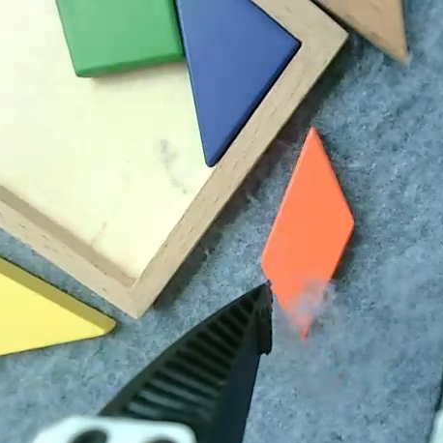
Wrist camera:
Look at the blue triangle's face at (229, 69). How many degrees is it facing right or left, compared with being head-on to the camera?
12 deg left.
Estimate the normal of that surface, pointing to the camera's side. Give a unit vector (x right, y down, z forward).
x=-0.23, y=0.26, z=-0.94
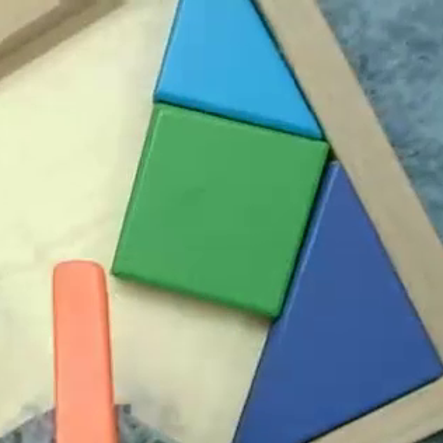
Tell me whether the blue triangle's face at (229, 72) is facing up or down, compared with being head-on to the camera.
Up.
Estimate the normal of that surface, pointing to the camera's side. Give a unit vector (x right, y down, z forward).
x=0.13, y=-0.10, z=-0.99
